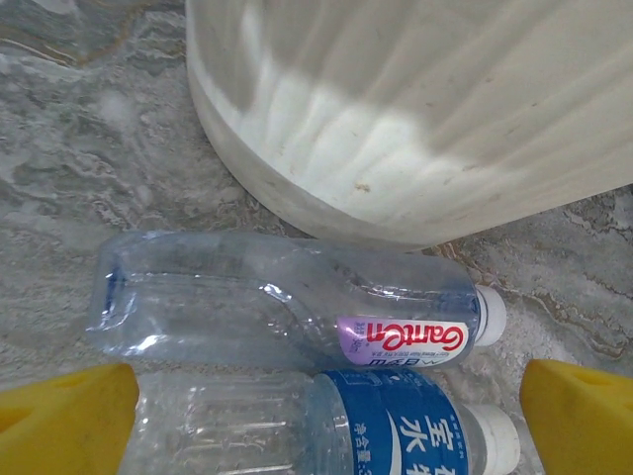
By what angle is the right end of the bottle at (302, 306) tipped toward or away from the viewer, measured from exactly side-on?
Away by 18 degrees

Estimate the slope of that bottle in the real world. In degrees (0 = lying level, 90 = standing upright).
4 degrees

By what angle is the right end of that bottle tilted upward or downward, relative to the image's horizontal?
Down by 4 degrees

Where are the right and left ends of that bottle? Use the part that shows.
(505, 319) and (93, 292)

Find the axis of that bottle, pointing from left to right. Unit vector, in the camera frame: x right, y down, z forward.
(0.96, 0.11, 0.25)

